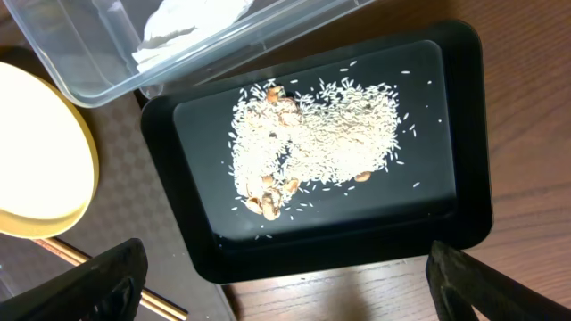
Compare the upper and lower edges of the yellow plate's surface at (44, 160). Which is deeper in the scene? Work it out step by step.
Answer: Normal (right, down, forward): [-0.09, 0.28, -0.95]
Result: lower
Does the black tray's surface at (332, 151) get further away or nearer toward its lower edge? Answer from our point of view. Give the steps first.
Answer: Normal (right, down, forward): [-0.09, 0.30, -0.95]
Result: further away
